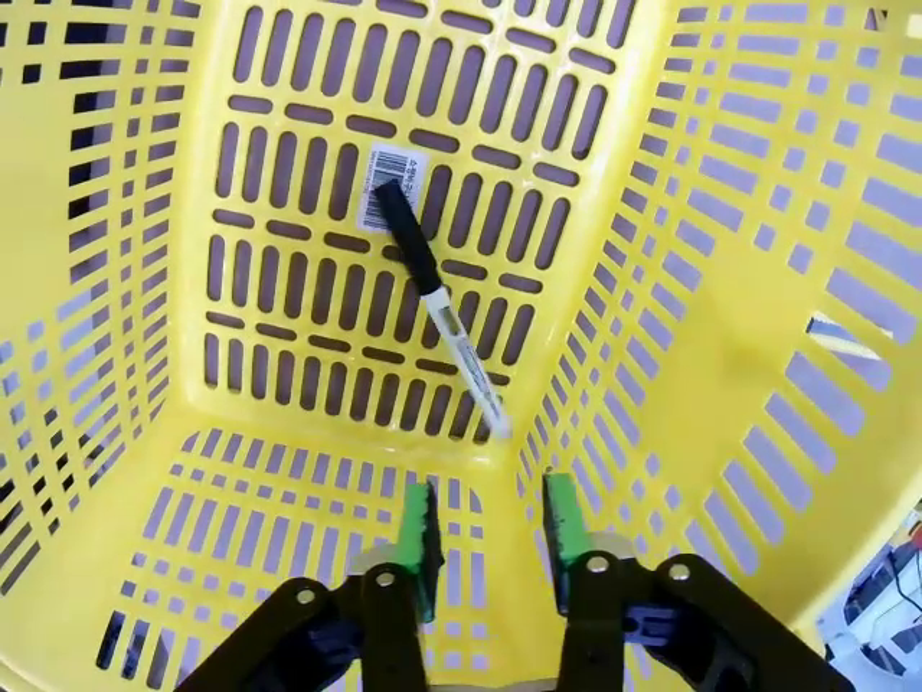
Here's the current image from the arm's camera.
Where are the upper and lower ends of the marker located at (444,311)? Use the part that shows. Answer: (382,184) and (505,438)
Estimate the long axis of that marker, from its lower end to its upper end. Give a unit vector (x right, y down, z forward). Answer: [-0.38, -0.77, -0.51]
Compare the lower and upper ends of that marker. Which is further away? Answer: The lower end.
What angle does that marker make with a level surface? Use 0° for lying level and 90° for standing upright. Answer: 4 degrees.
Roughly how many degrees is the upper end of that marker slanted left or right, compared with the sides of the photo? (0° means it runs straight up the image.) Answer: 26 degrees left.
